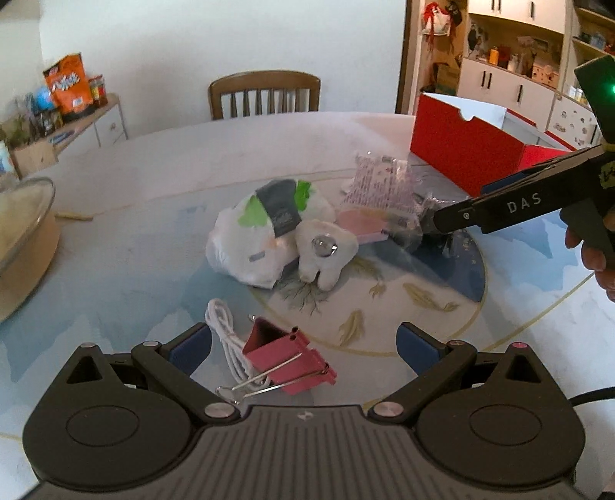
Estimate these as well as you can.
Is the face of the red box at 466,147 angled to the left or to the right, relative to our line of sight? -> Left.
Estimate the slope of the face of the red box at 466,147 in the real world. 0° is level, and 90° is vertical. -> 90 degrees.
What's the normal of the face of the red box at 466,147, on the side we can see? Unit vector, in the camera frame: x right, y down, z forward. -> [-0.94, 0.22, -0.27]
